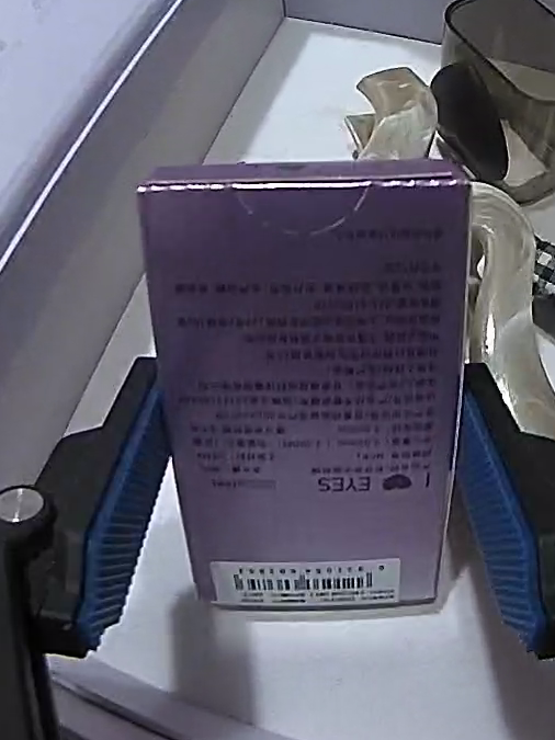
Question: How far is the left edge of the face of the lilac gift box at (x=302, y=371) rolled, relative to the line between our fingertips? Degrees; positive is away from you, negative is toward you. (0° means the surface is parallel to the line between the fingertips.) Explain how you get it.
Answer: Normal (right, down, forward): (-0.04, 0.49, -0.87)
Line between the fingertips: (1.00, 0.01, -0.03)
Result: 1

